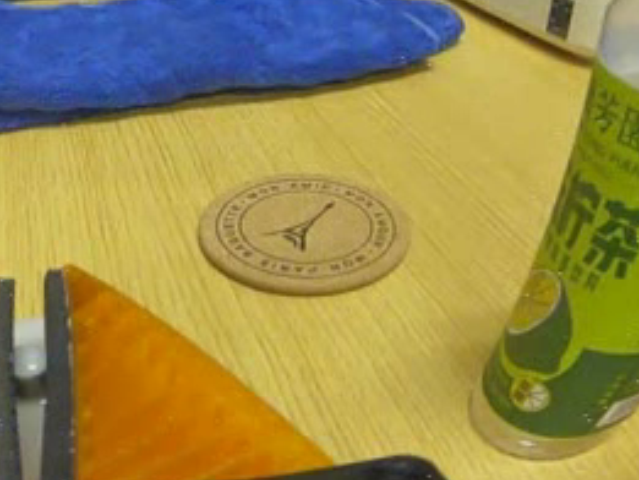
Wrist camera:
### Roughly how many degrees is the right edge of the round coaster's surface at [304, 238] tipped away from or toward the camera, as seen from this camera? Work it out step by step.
Normal (right, down, forward): (0.08, -0.78, -0.63)
Result: Away by 7°.

